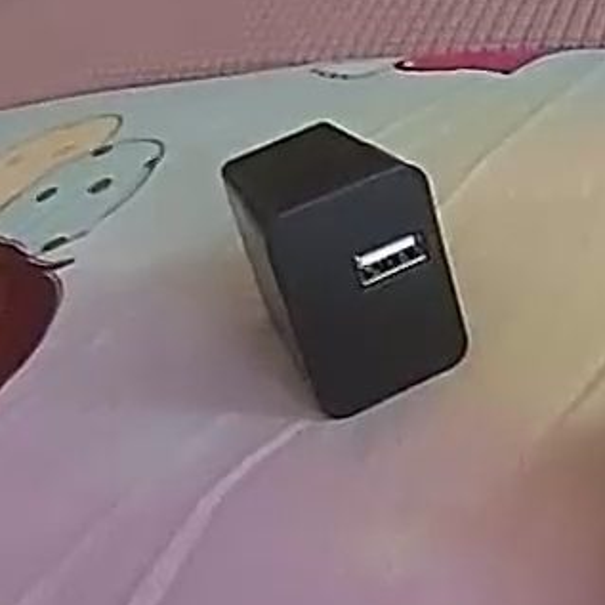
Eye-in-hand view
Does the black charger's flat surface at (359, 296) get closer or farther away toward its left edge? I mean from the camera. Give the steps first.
Normal (right, down, forward): (0.23, 0.31, -0.92)
Result: closer

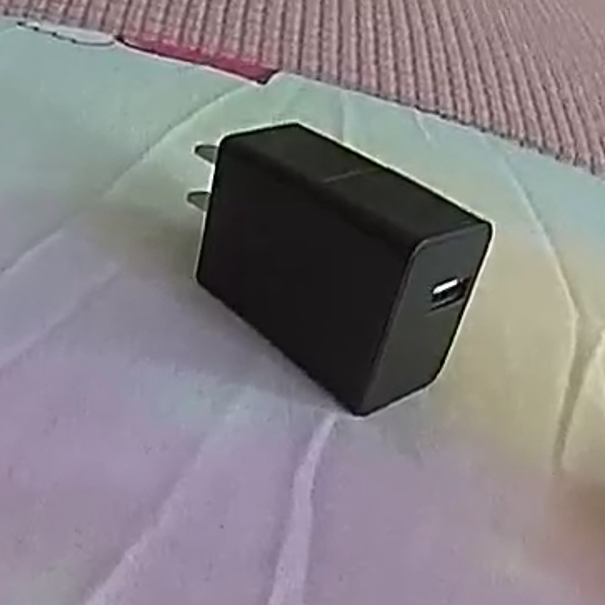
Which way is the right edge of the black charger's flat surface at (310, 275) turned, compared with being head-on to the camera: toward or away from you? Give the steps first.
Normal (right, down, forward): (-0.65, 0.19, -0.73)
Result: toward

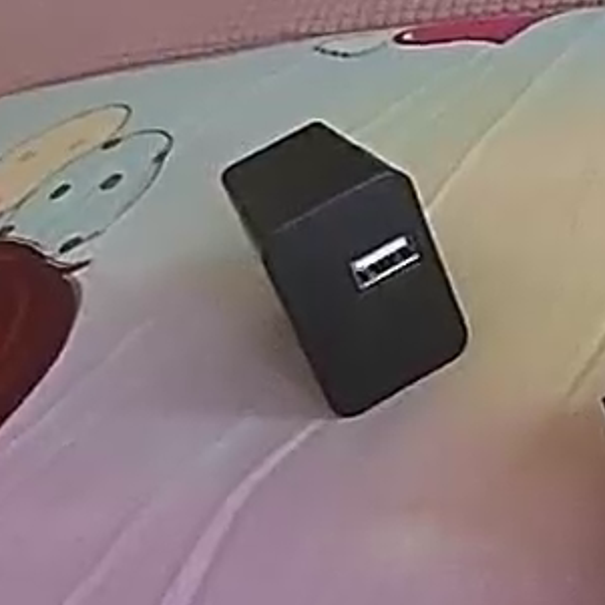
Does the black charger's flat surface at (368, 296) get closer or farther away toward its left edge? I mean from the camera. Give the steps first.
Normal (right, down, forward): (0.22, 0.30, -0.93)
Result: closer

